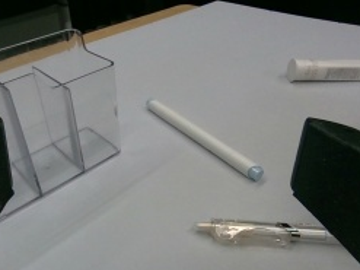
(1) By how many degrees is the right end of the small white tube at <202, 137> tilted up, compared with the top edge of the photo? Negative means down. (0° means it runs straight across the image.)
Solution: -33
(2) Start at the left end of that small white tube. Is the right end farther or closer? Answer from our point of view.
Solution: closer
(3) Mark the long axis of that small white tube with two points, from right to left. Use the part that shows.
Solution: <261, 176> and <147, 101>
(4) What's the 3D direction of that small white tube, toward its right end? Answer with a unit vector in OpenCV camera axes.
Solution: x=0.65, y=0.46, z=-0.61
